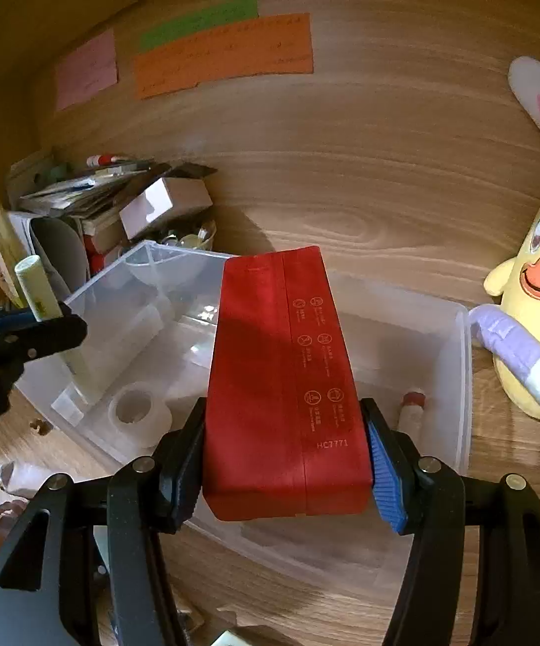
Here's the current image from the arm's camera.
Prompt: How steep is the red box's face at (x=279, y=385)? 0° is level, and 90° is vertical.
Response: 4 degrees

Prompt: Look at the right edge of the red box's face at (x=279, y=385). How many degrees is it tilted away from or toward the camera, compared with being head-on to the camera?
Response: 5 degrees toward the camera

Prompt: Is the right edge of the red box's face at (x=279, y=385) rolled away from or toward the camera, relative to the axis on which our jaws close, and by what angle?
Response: 4 degrees toward the camera

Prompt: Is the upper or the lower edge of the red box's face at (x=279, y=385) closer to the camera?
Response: The lower edge

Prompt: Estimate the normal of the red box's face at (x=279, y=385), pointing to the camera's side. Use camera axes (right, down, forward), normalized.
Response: (-0.09, -0.70, -0.71)

